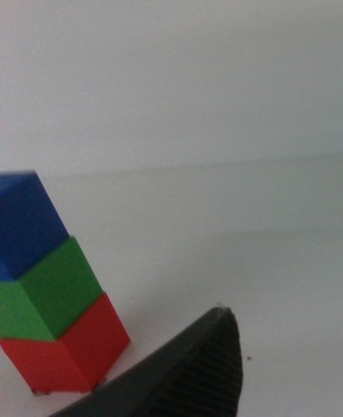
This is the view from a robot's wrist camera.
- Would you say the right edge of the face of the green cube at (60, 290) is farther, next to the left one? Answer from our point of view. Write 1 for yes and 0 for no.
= 1
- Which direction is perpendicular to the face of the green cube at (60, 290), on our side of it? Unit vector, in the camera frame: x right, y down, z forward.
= x=0.79, y=-0.01, z=-0.62
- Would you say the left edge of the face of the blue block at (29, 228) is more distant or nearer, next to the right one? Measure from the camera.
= Nearer.
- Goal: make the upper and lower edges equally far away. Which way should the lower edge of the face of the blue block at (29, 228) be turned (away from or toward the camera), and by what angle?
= Turn it 2° toward the camera.
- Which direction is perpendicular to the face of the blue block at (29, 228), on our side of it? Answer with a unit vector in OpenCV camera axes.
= x=0.79, y=0.01, z=-0.62
